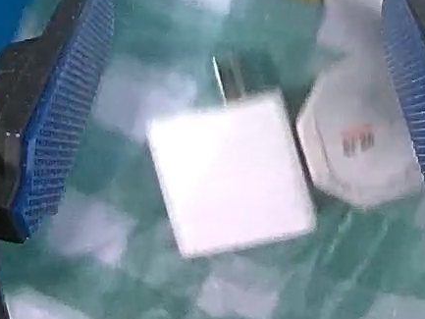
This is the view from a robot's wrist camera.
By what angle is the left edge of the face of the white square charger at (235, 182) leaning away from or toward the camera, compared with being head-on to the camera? away from the camera by 6 degrees
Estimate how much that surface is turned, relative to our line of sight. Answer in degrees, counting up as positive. -13
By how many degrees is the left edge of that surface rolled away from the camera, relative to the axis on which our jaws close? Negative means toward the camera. 5
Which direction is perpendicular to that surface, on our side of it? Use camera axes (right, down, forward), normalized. x=-0.14, y=0.19, z=-0.97
